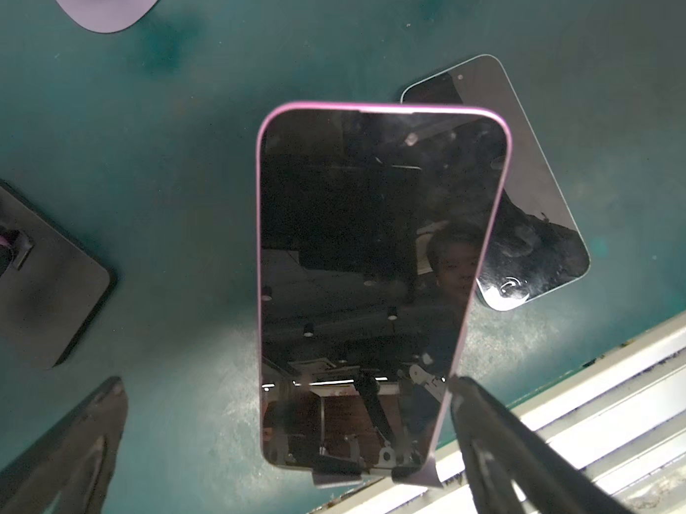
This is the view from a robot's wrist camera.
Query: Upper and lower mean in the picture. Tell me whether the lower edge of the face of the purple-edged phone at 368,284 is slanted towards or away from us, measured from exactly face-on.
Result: Away.
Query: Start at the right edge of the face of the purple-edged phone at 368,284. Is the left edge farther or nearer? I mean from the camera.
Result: Nearer.
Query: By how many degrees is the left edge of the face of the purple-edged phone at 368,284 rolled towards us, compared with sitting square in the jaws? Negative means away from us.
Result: -4
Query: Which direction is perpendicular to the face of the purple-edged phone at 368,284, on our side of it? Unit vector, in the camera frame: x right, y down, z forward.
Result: [0.10, 0.50, -0.86]
